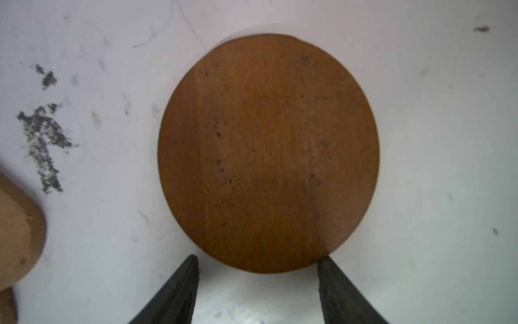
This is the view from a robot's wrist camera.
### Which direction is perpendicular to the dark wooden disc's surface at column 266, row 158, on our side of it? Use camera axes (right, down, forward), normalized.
[-0.01, -0.04, -1.00]

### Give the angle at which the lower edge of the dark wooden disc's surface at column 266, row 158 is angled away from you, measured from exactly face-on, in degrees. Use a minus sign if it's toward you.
-3

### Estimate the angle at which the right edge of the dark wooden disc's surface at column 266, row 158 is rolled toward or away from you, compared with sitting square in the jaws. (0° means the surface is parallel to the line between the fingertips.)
1° toward

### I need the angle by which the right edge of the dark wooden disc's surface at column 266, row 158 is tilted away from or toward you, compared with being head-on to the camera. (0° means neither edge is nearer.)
2° away

